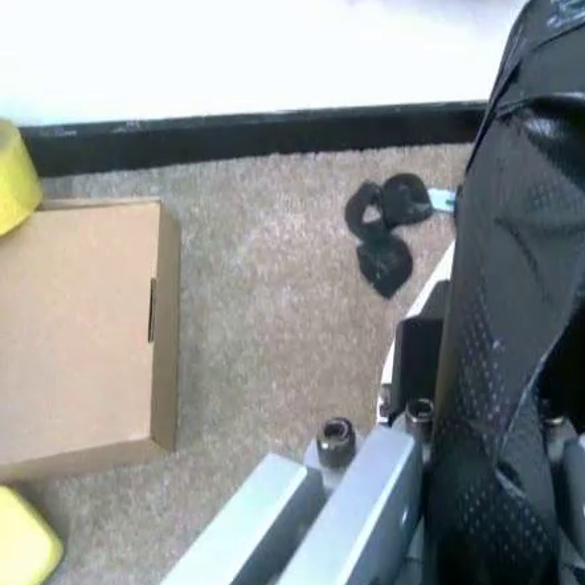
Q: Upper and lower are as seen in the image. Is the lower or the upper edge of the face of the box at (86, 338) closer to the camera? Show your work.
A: Normal (right, down, forward): x=-0.02, y=-0.48, z=-0.88
Result: The lower edge.
